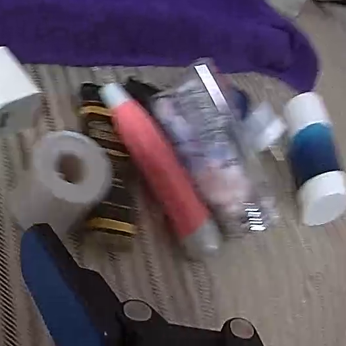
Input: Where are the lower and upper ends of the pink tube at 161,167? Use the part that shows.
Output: 208,256 and 106,83
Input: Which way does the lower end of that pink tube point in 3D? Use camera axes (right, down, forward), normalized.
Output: [0.55, 0.84, 0.03]
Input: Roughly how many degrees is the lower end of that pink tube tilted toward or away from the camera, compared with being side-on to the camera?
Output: 0 degrees
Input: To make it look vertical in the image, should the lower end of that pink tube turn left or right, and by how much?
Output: turn it left by 30 degrees
